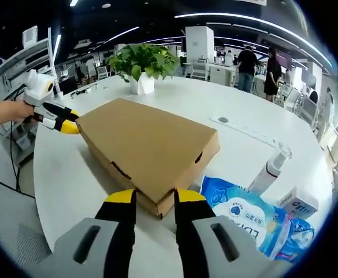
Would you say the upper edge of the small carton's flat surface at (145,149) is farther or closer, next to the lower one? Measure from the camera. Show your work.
Normal (right, down, forward): x=-0.03, y=-0.77, z=-0.64
Result: Farther.

